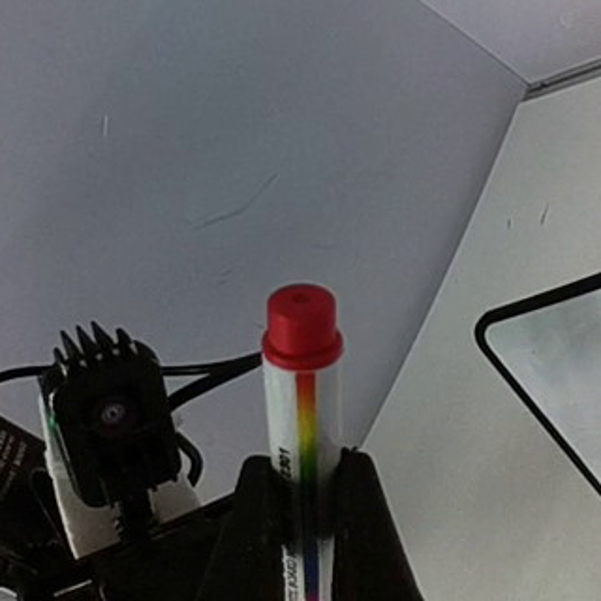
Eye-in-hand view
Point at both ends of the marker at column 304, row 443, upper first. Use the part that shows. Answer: column 301, row 286 and column 308, row 600
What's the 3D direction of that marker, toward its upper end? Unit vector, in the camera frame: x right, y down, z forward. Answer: x=-0.02, y=-0.91, z=-0.41
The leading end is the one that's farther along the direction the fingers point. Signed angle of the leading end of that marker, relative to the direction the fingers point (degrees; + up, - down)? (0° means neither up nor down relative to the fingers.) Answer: 74
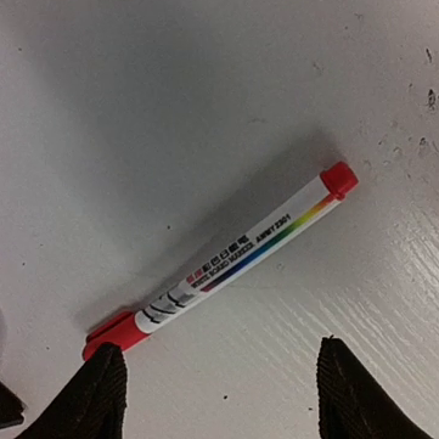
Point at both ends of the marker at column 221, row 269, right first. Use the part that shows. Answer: column 353, row 172 and column 83, row 358
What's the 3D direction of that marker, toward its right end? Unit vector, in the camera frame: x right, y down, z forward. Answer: x=0.70, y=-0.55, z=-0.47
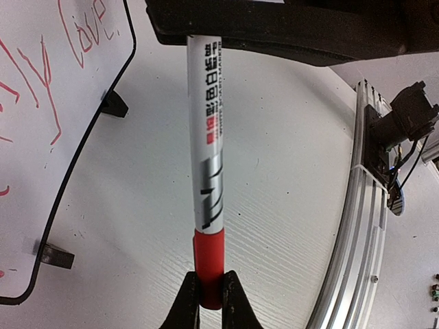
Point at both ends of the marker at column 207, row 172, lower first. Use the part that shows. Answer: column 213, row 309 and column 203, row 35
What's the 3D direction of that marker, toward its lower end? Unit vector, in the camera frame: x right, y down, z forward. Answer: x=0.02, y=0.94, z=0.33
